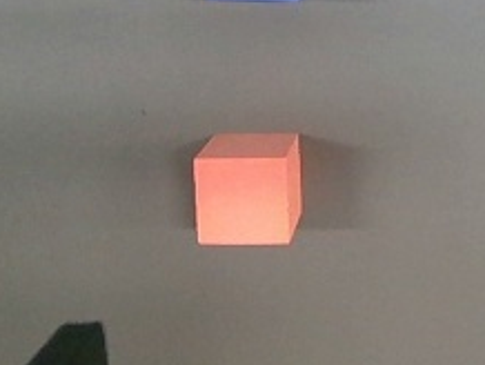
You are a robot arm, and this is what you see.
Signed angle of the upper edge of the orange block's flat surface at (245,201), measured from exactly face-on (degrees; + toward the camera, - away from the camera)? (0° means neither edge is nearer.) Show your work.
Normal (right, down, forward): [-0.18, 0.30, -0.94]
Result: 19
